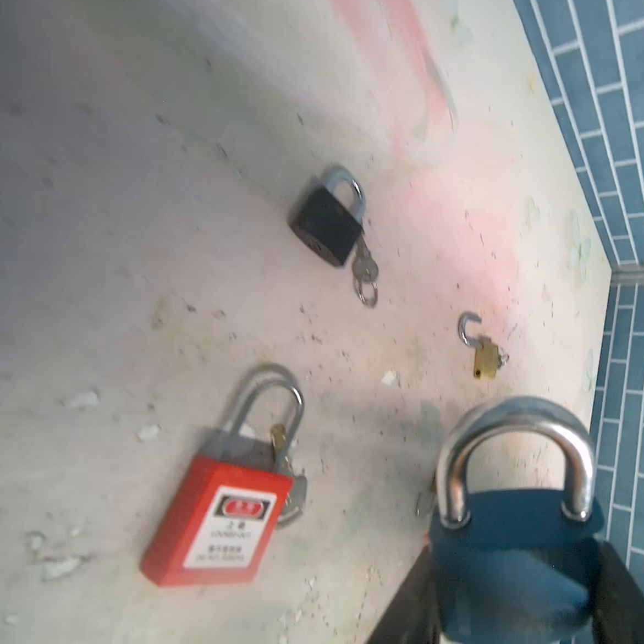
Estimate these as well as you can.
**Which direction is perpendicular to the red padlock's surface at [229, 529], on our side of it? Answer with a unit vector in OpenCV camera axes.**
[0.58, 0.01, -0.81]

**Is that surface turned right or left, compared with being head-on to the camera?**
Right

